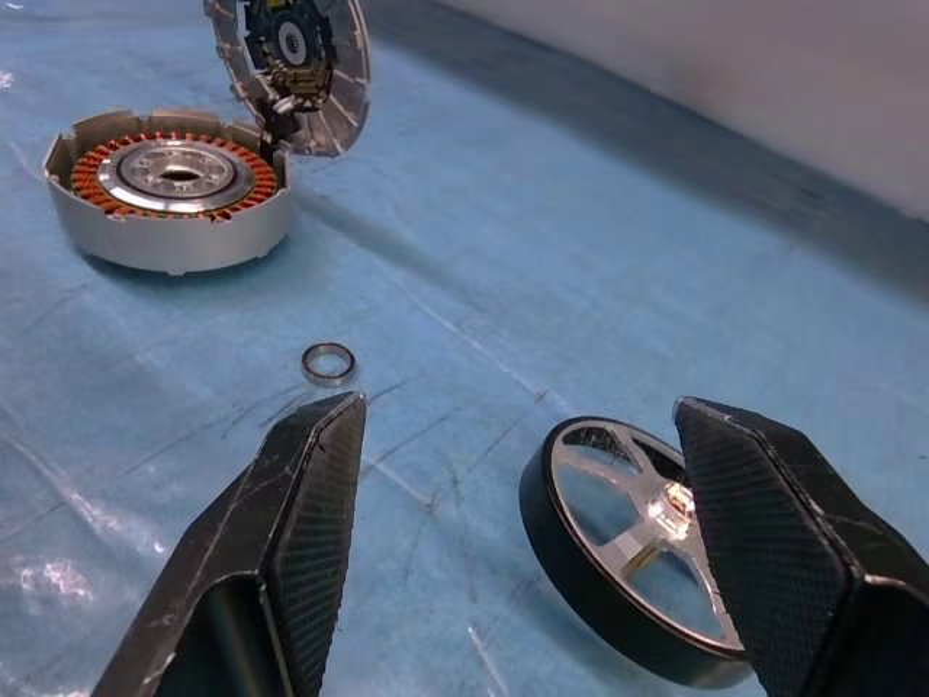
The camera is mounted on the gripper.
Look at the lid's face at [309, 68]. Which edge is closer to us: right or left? right
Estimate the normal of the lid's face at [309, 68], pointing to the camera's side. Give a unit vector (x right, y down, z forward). [-0.41, 0.42, -0.81]
